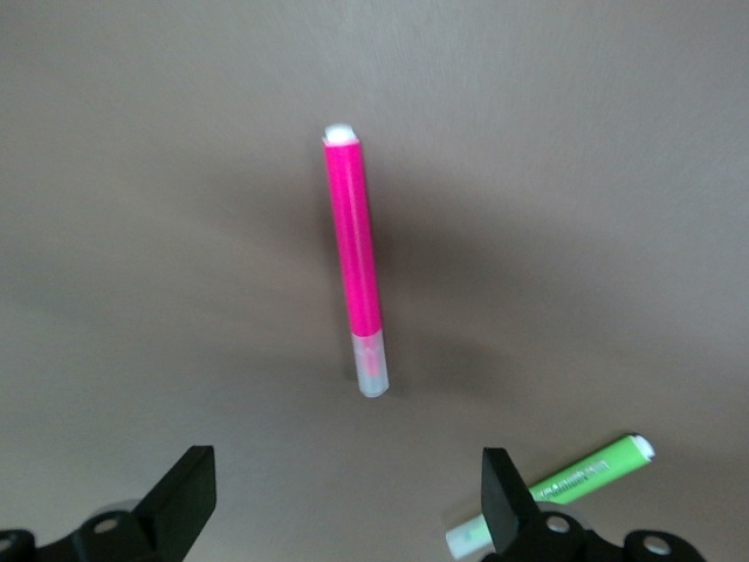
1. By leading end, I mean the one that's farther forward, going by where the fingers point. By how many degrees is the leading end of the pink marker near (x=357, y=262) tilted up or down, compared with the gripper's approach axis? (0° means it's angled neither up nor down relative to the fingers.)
Down by 73°.
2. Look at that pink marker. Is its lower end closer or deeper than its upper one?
Deeper.
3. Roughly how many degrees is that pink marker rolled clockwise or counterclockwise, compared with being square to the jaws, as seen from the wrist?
Counterclockwise by 5°.
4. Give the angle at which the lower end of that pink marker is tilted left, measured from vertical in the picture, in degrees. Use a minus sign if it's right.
-7
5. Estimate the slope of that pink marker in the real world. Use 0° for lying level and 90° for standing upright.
1°.
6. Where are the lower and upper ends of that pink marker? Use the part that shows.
(x=373, y=396) and (x=341, y=124)
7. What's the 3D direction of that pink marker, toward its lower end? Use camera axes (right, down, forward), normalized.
(0.10, 0.93, 0.37)
